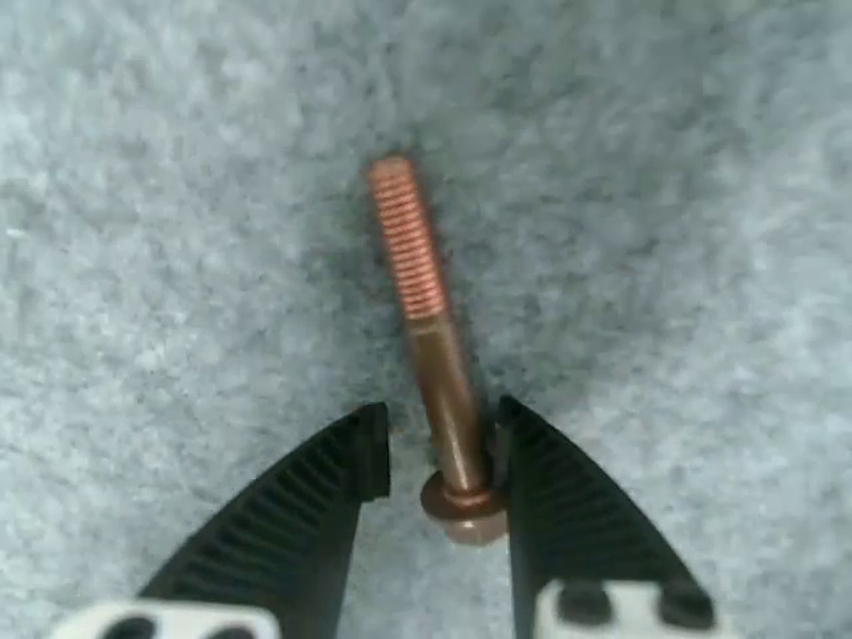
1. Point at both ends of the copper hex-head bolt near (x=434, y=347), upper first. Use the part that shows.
(x=390, y=156) and (x=480, y=544)
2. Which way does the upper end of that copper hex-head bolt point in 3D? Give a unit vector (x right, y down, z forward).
[-0.22, -0.95, -0.21]
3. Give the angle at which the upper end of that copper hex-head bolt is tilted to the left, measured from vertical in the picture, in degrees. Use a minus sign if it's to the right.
13
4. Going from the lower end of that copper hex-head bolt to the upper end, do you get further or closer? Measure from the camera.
Closer.
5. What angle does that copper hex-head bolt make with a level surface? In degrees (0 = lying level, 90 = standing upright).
11°.
